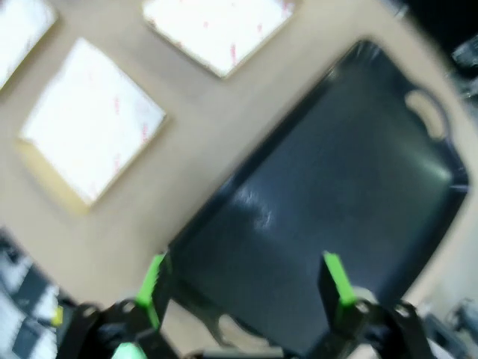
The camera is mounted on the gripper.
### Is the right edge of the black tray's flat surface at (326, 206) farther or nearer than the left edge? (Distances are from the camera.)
farther

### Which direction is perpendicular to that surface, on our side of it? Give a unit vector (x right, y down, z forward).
[0.14, 0.06, -0.99]

